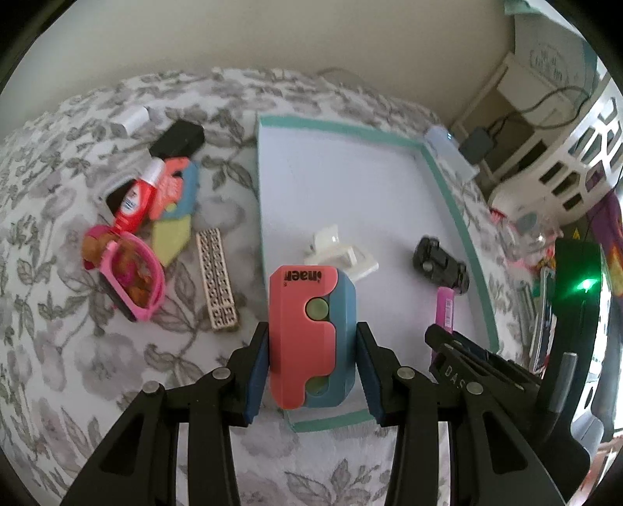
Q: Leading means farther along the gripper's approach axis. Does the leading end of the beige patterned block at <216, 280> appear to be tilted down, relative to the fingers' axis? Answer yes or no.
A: No
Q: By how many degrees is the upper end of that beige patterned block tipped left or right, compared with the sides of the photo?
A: Left by 12 degrees
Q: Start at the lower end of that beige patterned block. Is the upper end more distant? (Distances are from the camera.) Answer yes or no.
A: Yes
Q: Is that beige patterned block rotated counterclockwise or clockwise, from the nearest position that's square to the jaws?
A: Counterclockwise
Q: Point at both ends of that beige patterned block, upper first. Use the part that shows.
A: <206, 229> and <228, 330>
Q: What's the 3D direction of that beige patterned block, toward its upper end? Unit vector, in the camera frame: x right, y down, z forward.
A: (-0.32, -0.90, 0.30)
